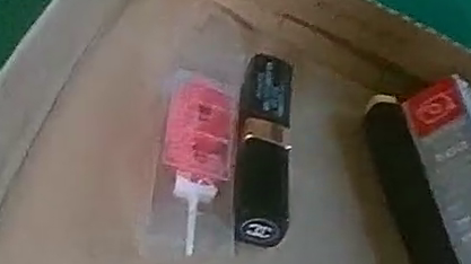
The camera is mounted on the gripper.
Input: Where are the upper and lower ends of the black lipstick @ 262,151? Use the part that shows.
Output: 266,54 and 264,247
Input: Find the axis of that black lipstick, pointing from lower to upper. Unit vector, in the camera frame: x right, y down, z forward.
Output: [0.06, -0.80, 0.60]
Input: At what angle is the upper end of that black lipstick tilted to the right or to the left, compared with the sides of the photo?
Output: 1° to the right
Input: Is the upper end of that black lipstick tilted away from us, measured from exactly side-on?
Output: yes
